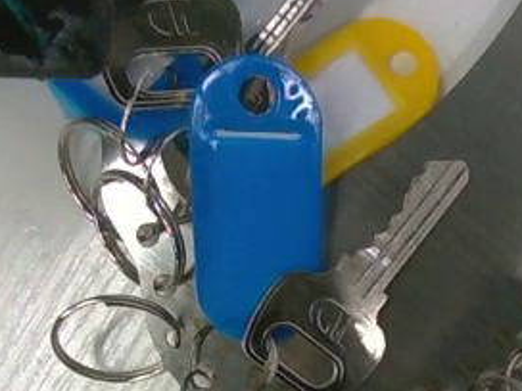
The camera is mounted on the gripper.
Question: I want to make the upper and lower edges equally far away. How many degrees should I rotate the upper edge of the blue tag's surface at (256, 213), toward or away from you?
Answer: turn it away from me by 5 deg

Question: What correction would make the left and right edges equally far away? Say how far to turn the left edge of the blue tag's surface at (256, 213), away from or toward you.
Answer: turn it away from me by 6 deg

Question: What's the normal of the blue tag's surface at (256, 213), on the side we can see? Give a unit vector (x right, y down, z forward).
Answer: (0.11, 0.07, -0.99)

